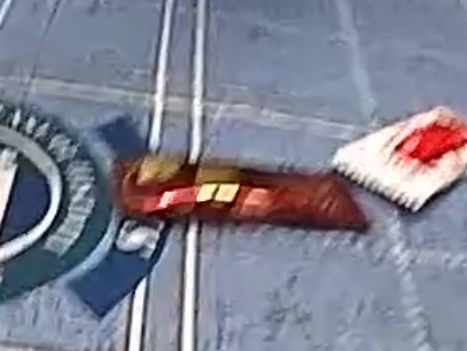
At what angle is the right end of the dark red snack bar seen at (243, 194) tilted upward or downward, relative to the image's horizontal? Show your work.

Ends: right (371, 206); left (115, 184)
Result: 5 deg downward

